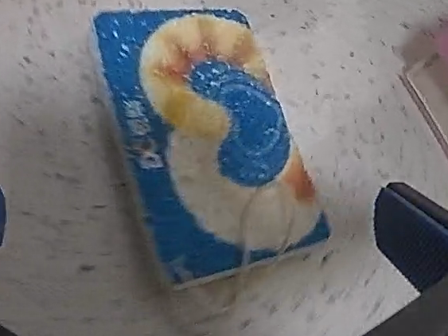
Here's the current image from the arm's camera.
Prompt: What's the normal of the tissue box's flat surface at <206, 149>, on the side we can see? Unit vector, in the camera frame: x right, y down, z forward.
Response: (0.40, -0.39, -0.83)

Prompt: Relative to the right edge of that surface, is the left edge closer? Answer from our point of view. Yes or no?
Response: yes

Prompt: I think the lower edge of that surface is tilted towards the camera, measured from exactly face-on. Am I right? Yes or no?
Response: yes

